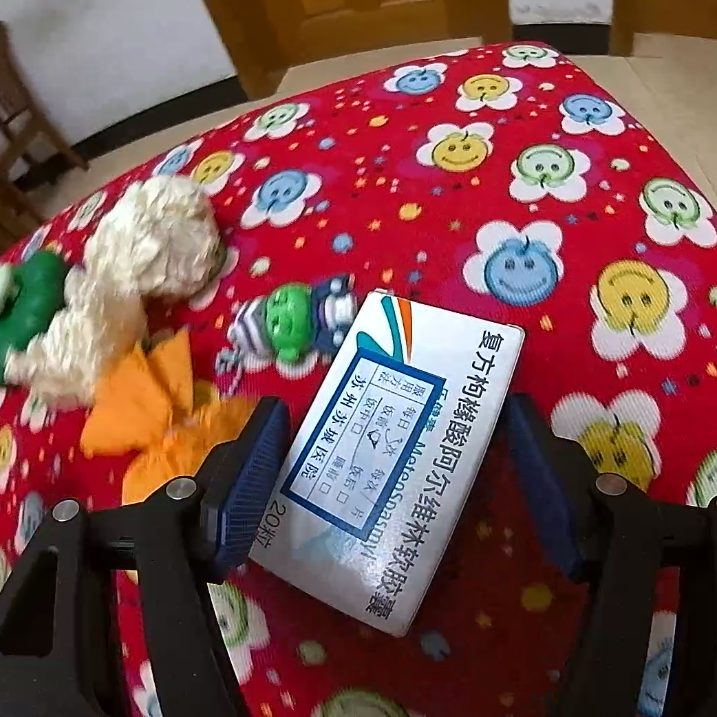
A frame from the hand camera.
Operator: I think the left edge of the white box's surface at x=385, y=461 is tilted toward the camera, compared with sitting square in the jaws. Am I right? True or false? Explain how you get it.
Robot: Normal (right, down, forward): [-0.28, -0.37, -0.89]
Line between the fingertips: [1.00, 0.01, -0.09]
Result: false
